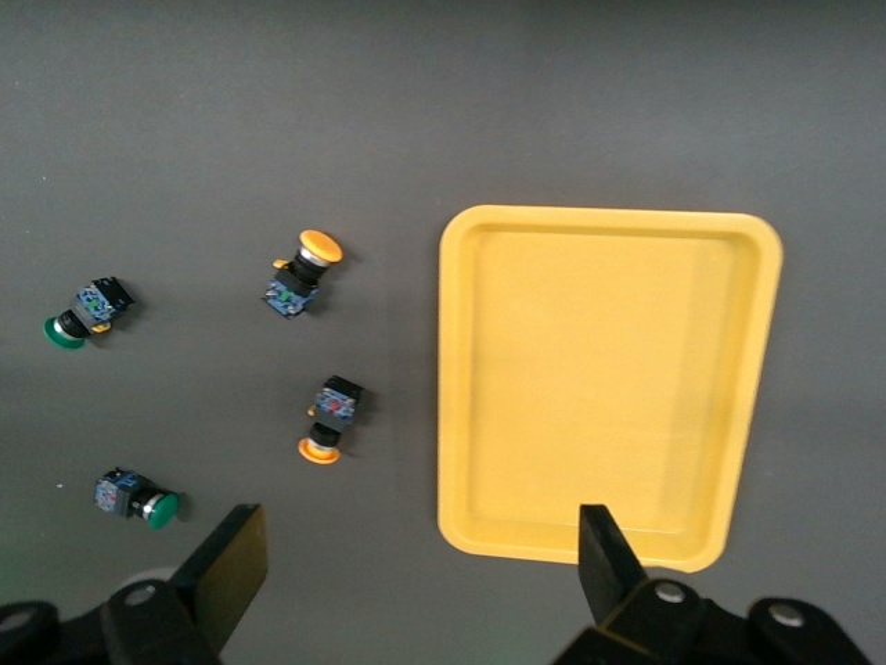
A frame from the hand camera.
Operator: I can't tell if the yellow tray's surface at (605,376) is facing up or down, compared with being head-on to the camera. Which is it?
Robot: down
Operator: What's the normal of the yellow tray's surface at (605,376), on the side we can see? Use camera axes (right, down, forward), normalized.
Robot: (-0.13, 0.28, -0.95)
